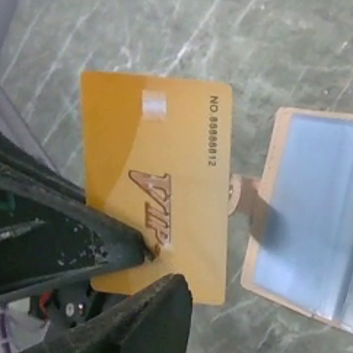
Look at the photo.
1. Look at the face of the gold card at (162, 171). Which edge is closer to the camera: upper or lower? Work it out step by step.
Normal (right, down, forward): (-0.29, 0.29, -0.91)
Result: Upper.
